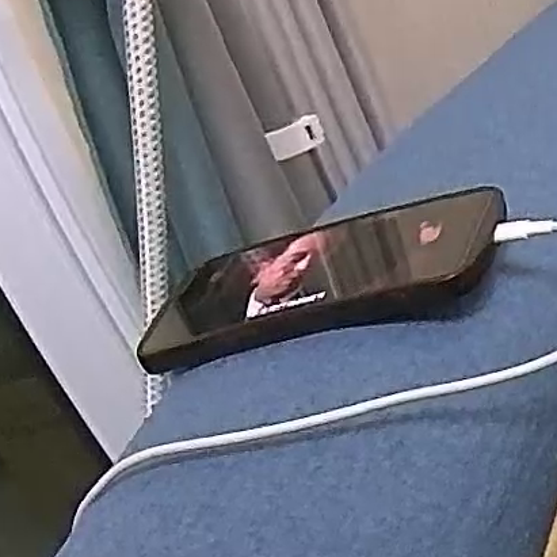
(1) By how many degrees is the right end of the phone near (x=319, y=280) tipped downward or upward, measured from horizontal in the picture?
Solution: upward by 16°
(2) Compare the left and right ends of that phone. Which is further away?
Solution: the left end
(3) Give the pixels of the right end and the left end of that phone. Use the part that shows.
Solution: (x=510, y=233) and (x=132, y=338)
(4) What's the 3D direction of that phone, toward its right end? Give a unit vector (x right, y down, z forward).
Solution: (0.87, -0.21, -0.45)
